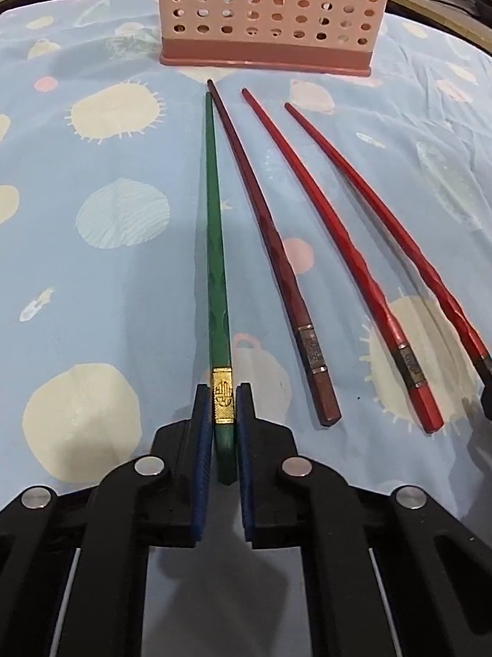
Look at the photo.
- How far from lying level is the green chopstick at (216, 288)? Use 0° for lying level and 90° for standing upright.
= 4°
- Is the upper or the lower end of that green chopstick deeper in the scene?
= upper
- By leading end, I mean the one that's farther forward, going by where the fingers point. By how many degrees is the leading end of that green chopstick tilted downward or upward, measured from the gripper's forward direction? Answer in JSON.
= {"direction": "up", "degrees": 41}
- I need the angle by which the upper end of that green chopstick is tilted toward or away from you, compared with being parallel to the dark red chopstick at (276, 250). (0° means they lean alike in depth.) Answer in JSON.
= {"direction": "away", "degrees": 5}
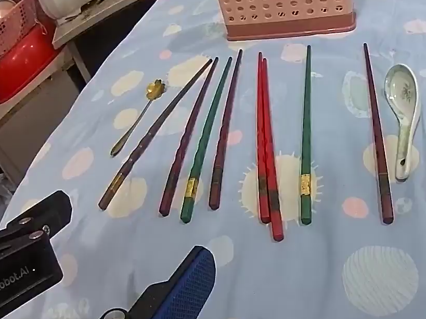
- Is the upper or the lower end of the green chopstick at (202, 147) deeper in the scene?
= upper
